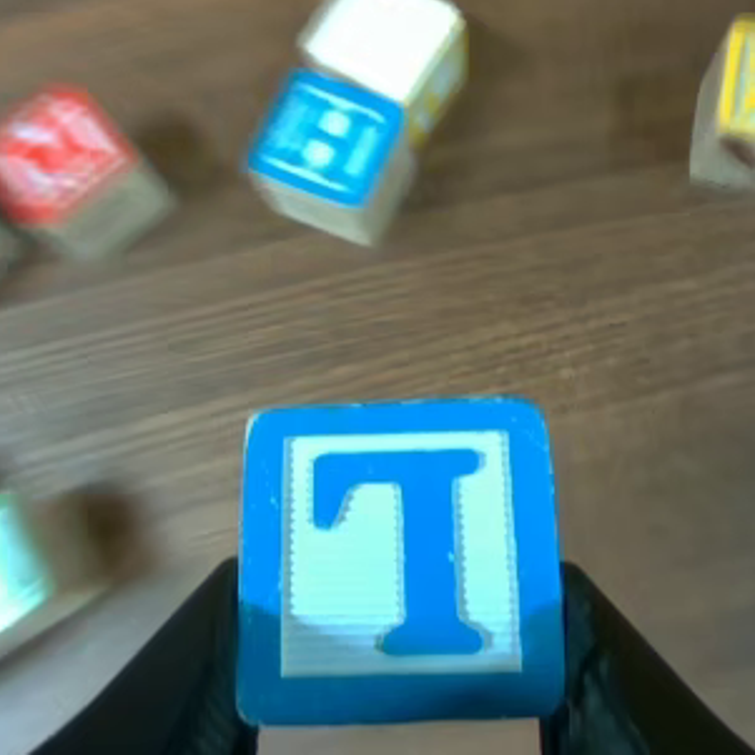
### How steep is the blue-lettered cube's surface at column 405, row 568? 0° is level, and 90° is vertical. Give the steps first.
Normal (right, down, forward): [-0.07, -0.18, -0.98]
Up: [-0.12, -0.17, -0.98]
Result: 3°

